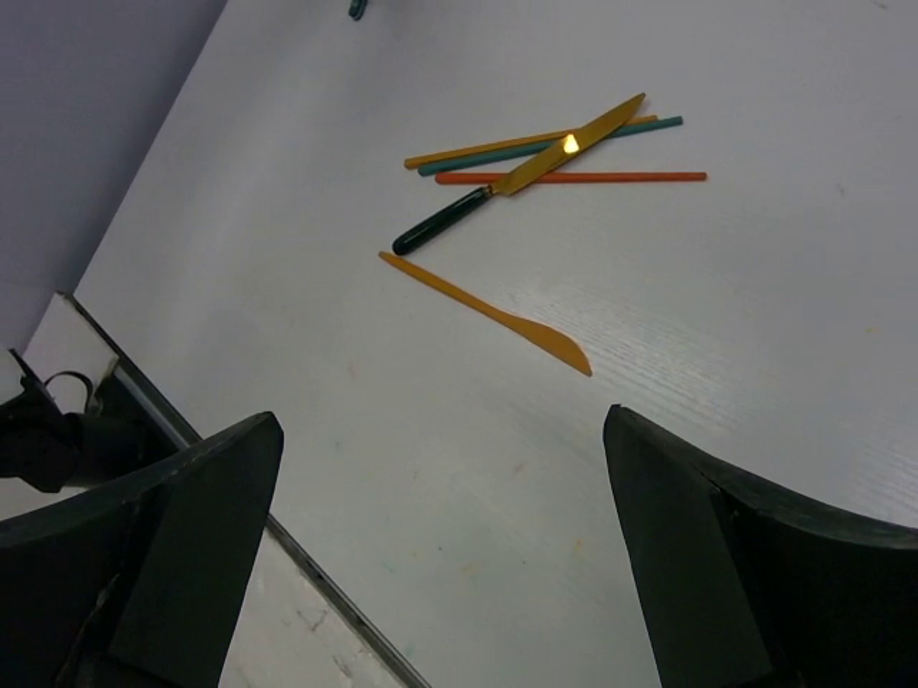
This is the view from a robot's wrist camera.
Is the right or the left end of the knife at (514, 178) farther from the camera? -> Left
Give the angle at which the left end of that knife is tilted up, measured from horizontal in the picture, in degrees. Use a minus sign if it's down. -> -30
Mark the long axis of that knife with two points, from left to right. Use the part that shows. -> (392, 249) and (648, 101)
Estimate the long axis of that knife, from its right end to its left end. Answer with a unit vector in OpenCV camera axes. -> (-0.84, 0.40, 0.36)
